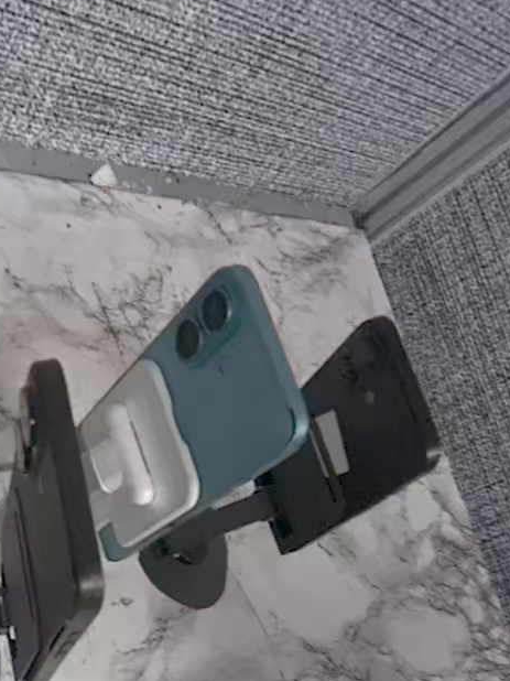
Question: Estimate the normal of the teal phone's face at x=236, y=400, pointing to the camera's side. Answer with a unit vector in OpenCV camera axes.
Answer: [-0.68, 0.10, -0.73]

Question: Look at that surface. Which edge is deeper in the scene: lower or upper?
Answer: the lower edge

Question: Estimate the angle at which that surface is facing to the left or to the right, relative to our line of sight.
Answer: to the left by 44°

